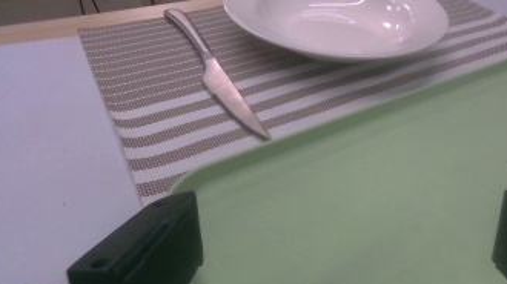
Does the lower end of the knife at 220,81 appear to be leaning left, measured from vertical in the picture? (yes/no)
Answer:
No
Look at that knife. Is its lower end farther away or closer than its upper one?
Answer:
Closer
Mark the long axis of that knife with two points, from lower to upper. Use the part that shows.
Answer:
260,144 and 172,6
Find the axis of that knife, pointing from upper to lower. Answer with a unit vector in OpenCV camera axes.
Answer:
[0.37, 0.61, -0.70]
